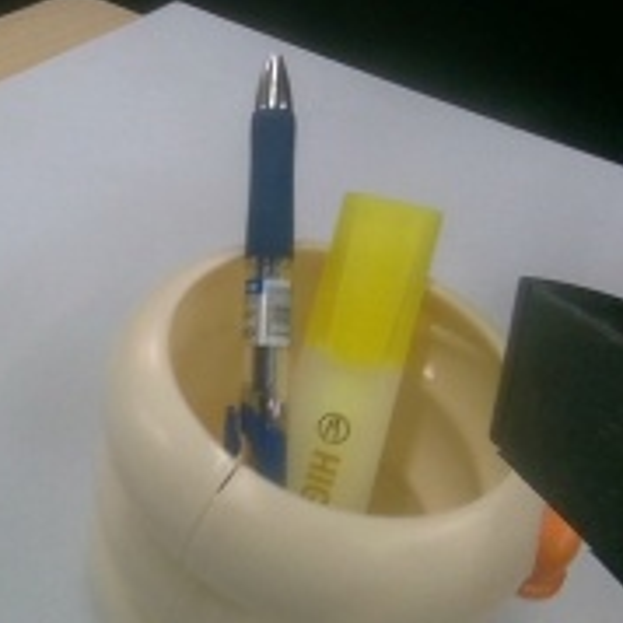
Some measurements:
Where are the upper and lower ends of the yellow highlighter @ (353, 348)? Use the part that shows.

(389, 197) and (317, 501)

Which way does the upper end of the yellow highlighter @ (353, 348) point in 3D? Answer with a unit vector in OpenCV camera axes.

x=0.22, y=-0.97, z=-0.08

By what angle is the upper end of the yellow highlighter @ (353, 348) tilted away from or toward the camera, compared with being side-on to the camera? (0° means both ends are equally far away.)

7° toward the camera

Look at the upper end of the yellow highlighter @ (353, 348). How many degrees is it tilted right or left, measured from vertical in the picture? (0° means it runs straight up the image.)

13° right

